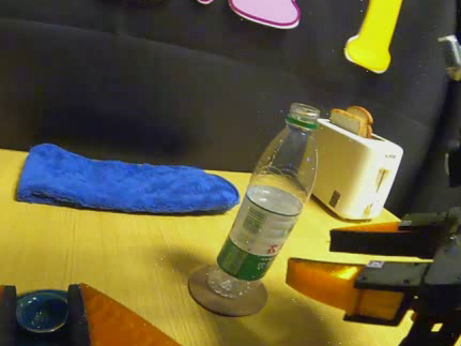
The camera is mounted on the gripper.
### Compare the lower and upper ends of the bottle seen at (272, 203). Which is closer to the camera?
upper

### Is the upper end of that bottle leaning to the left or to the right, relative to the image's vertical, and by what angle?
22° right

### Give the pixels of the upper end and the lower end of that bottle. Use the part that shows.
(302, 103) and (224, 297)

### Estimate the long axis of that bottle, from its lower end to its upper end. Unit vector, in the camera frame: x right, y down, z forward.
x=0.27, y=-0.93, z=-0.24

